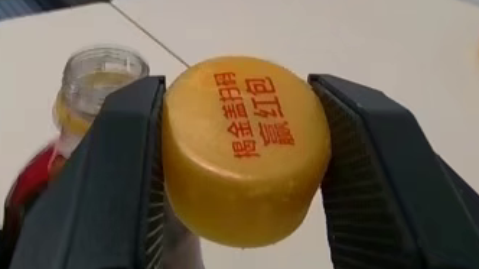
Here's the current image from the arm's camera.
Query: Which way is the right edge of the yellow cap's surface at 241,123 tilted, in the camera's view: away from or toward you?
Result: Away.
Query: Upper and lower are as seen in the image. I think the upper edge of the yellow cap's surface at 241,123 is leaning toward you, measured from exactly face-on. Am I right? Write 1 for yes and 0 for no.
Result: 0
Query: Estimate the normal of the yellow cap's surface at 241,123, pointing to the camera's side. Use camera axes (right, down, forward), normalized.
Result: [0.13, -0.70, -0.71]
